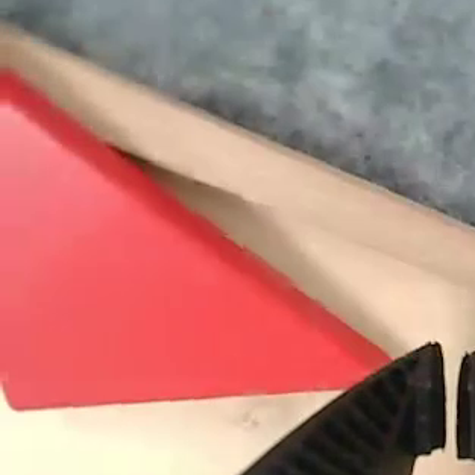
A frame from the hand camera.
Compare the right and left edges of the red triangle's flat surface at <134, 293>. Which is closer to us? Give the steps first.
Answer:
Normal (right, down, forward): (-0.22, 0.36, -0.91)
Result: right
